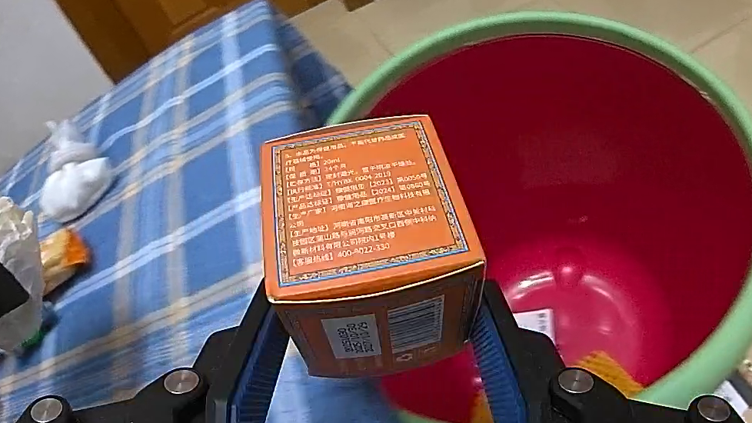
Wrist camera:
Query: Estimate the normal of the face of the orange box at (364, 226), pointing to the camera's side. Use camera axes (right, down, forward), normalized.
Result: x=-0.04, y=-0.59, z=-0.81
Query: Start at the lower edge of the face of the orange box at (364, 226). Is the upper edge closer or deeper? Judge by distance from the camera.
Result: Deeper
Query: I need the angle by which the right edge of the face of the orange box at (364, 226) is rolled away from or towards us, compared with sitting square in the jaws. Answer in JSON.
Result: {"direction": "towards", "degrees": 2}
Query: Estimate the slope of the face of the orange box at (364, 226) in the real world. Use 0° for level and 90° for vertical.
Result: 19 degrees
